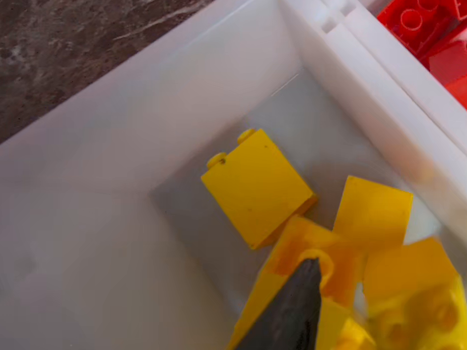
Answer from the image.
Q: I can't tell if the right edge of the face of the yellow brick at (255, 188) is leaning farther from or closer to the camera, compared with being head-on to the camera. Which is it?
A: closer
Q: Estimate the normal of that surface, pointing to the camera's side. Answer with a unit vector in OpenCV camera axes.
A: x=-0.29, y=-0.14, z=-0.95
